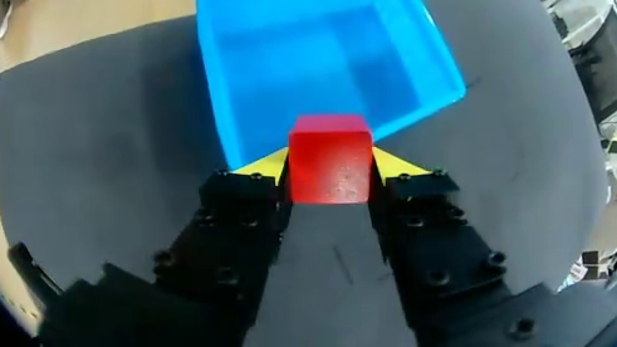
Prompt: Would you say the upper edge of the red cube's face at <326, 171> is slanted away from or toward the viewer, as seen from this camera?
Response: toward the viewer

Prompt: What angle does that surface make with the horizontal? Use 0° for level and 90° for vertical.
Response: 22°

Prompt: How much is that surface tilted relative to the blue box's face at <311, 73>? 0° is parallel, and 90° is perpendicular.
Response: 21°

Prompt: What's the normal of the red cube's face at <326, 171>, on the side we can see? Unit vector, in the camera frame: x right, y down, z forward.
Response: (-0.06, 0.29, -0.95)

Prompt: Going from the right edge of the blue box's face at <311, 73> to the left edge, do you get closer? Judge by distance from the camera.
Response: yes

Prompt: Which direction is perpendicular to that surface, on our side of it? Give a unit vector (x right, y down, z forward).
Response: (0.17, 0.01, -0.98)

